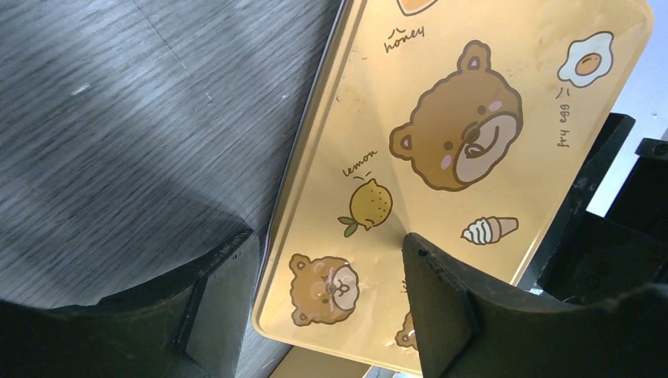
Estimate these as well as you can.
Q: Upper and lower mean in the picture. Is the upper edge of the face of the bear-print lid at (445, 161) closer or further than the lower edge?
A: Closer
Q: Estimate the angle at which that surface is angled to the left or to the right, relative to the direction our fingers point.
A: 8° right
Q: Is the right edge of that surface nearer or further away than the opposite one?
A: Further away
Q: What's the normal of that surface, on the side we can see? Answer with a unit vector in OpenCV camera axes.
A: [0.12, 0.35, -0.93]
